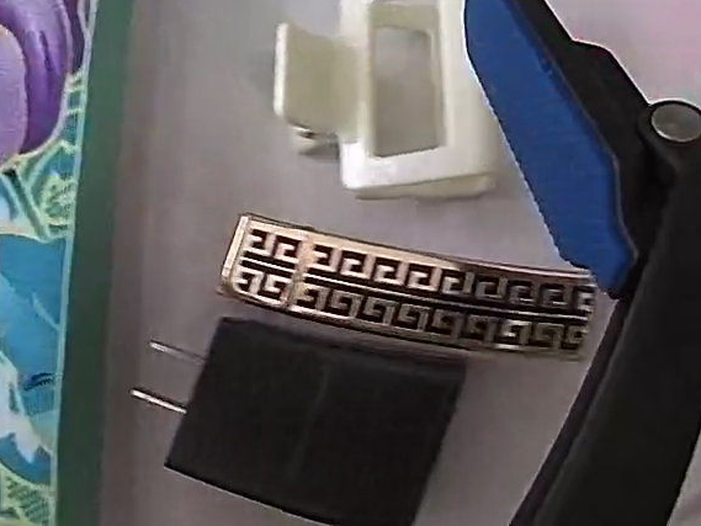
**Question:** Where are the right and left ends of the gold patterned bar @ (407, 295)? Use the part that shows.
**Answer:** (590, 321) and (228, 250)

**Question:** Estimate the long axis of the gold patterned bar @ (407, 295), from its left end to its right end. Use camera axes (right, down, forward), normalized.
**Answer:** x=0.96, y=0.26, z=-0.07

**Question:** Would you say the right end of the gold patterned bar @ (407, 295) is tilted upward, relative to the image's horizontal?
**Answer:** No

